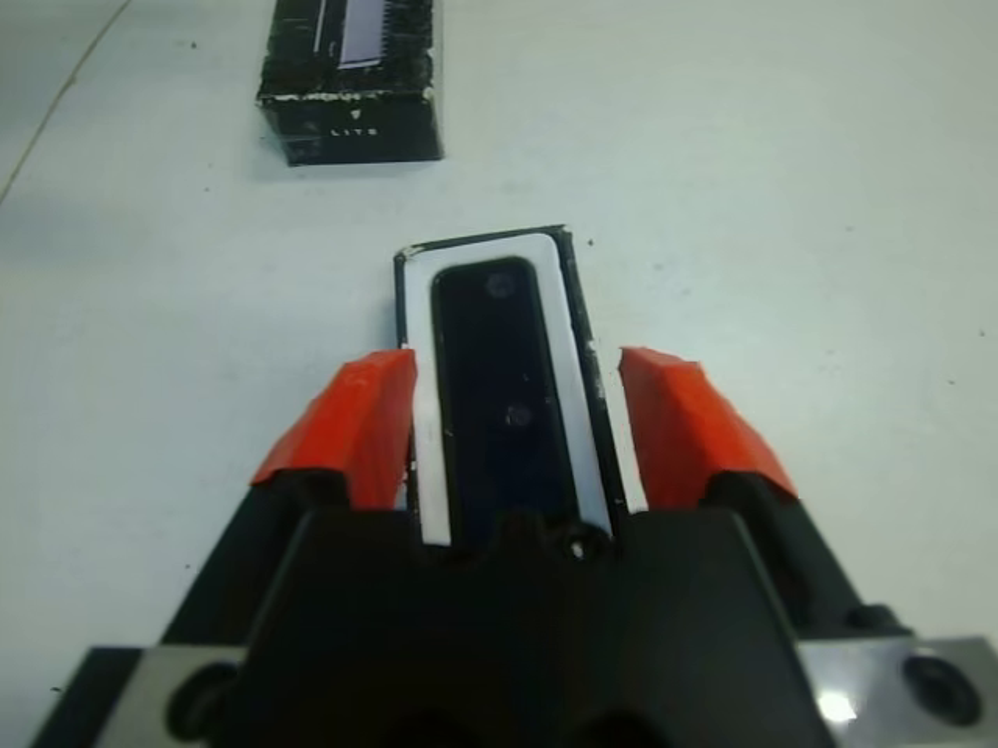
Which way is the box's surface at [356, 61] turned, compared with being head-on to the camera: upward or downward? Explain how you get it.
Normal (right, down, forward): (-0.01, -0.34, -0.94)
Result: Up
